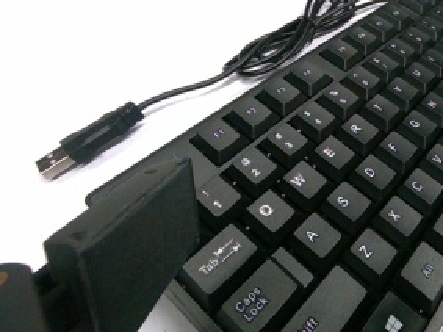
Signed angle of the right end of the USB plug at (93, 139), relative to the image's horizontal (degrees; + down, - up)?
-35
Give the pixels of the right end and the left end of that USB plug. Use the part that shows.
(138, 108) and (42, 174)
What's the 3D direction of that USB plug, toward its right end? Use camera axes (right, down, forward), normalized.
[0.71, -0.67, 0.22]
